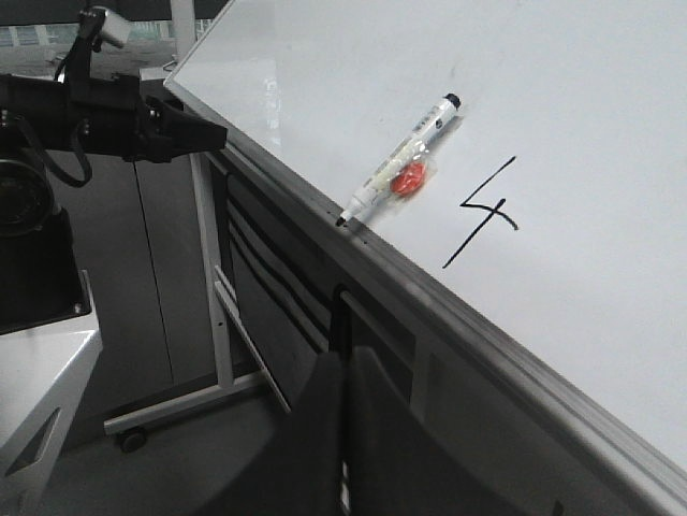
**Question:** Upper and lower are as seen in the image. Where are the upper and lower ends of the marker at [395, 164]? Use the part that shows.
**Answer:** [457, 96] and [338, 226]

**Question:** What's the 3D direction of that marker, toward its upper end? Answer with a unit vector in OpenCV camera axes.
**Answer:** (0.68, -0.74, -0.04)

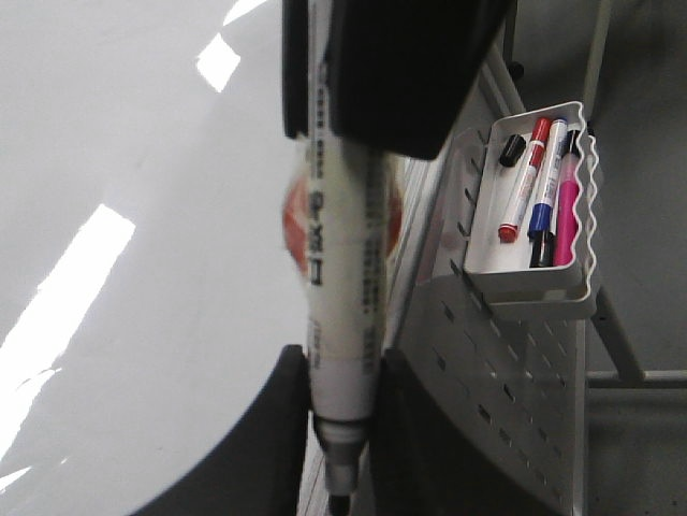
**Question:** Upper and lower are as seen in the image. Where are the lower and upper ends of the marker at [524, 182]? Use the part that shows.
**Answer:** [504, 243] and [546, 118]

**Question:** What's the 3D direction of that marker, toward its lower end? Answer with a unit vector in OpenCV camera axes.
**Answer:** (-0.41, 0.78, -0.48)

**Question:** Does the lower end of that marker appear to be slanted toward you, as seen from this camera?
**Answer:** Yes

